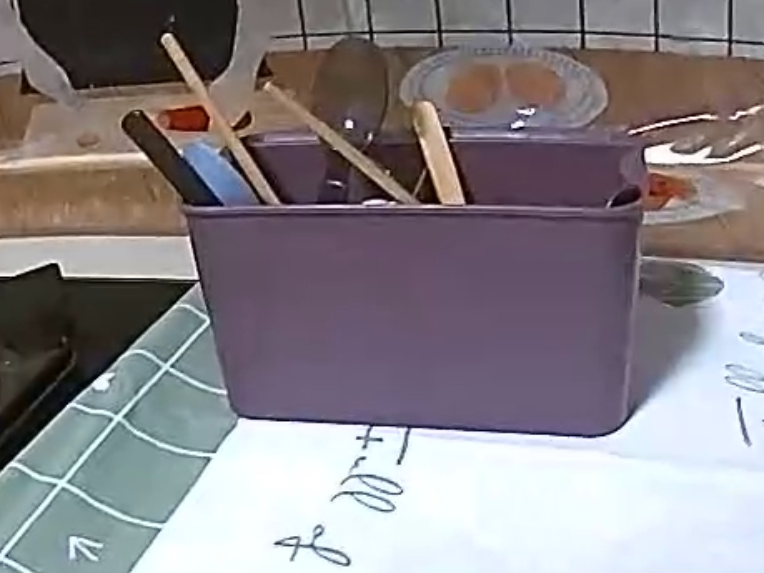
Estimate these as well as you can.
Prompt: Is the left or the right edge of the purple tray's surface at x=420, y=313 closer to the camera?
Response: Right.

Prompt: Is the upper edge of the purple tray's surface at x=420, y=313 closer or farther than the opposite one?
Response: Closer.

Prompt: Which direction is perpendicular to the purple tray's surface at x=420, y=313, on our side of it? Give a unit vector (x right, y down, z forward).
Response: [-0.22, 0.45, -0.86]

